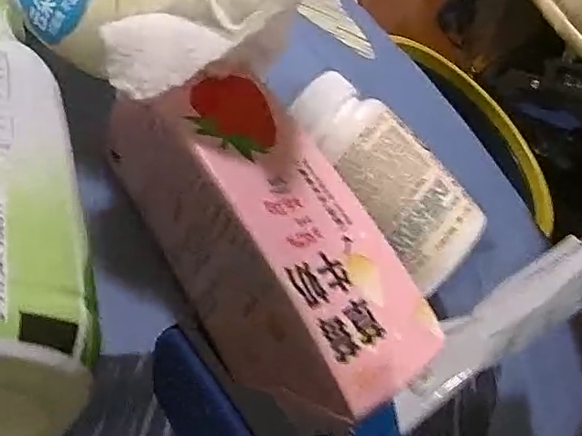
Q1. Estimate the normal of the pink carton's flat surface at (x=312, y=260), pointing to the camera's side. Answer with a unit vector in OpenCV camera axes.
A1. [0.51, -0.60, -0.61]

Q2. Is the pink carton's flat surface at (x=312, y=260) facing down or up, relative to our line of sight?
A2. up

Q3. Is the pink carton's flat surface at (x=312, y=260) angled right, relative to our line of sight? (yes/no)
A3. yes

